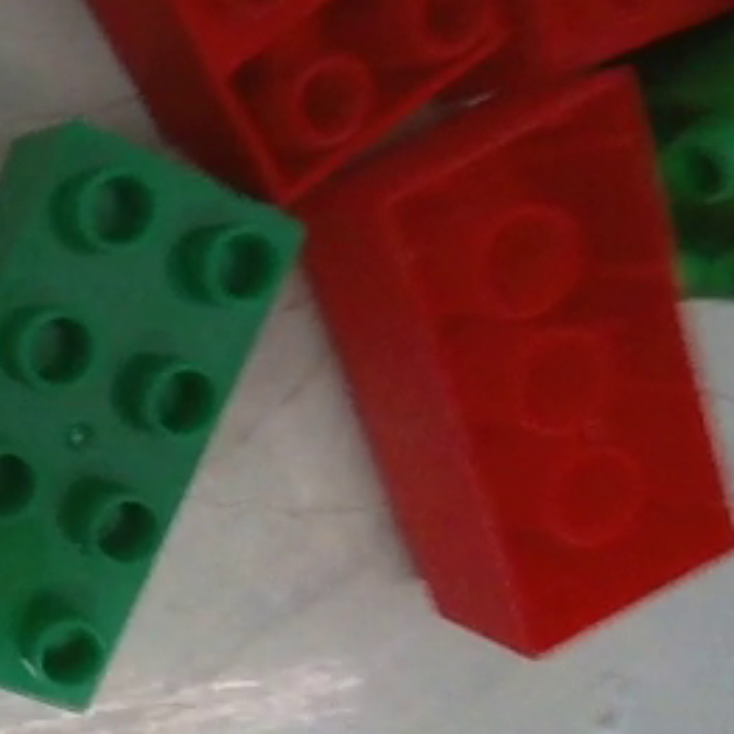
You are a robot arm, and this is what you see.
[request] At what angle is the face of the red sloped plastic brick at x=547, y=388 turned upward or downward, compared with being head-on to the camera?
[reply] 8° downward.
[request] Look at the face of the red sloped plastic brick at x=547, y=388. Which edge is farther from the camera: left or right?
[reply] The right edge.
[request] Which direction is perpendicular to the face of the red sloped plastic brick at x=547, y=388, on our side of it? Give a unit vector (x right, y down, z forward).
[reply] x=0.55, y=0.08, z=-0.83
